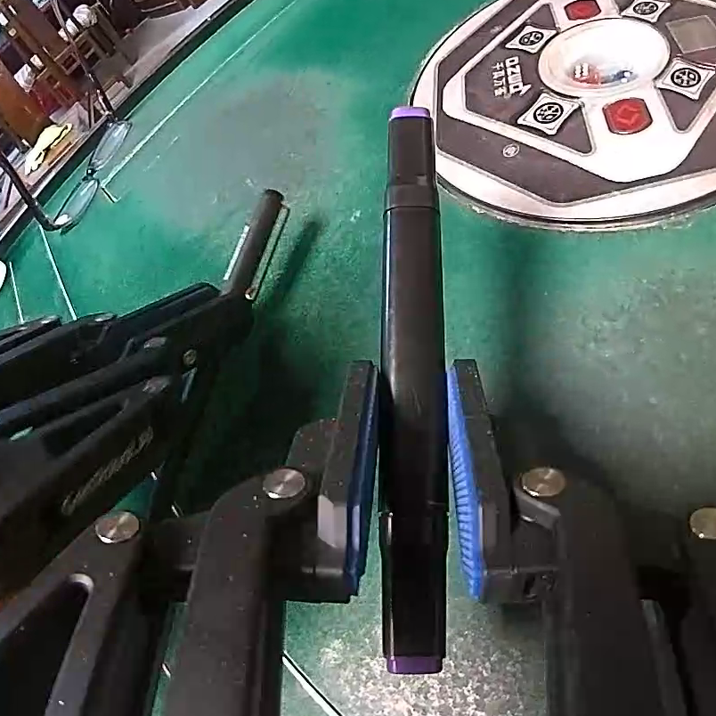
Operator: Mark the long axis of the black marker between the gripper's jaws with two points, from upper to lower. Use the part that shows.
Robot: (411, 107) and (413, 673)
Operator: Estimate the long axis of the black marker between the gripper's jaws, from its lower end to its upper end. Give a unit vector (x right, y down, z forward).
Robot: (0.04, -0.94, 0.34)
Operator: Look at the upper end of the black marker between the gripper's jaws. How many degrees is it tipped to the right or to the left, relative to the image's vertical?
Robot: 0°
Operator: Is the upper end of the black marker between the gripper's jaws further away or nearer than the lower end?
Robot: further away
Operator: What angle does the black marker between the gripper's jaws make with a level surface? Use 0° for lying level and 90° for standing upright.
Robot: 6°
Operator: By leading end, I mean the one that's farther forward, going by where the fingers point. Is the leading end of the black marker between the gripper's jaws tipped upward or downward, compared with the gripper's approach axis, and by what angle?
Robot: upward by 42°
